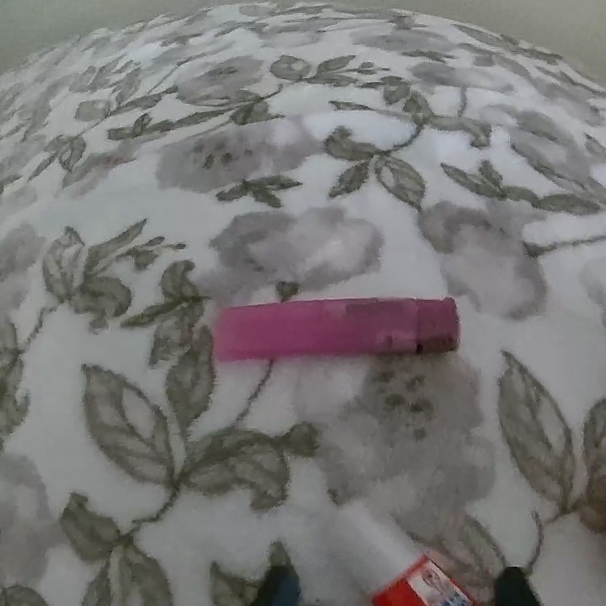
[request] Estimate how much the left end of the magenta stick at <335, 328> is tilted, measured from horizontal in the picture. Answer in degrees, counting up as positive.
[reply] -2
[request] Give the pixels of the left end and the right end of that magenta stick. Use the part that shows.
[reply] <212, 337> and <459, 327>
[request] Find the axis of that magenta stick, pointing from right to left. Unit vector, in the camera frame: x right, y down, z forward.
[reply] (-1.00, 0.04, 0.09)
